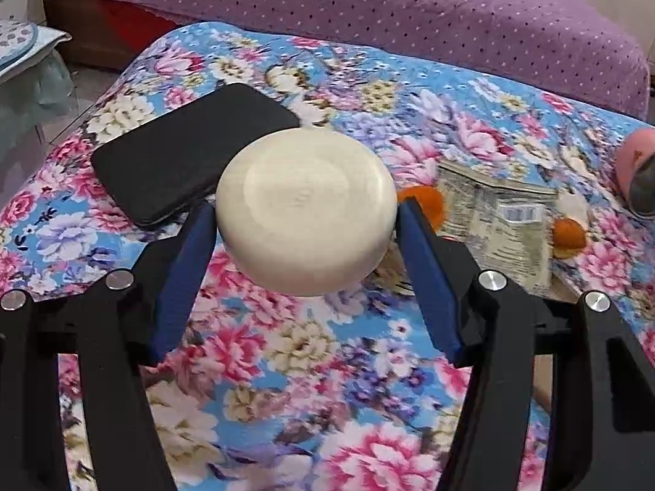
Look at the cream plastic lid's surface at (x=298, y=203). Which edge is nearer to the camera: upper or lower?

Lower.

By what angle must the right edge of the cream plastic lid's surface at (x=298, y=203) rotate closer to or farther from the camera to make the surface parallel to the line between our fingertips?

Turn it farther from the camera by 1 degree.

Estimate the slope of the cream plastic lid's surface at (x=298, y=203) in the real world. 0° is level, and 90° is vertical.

16 degrees.

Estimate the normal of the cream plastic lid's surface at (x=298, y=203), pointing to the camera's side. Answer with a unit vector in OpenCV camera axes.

(0.04, -0.36, -0.93)

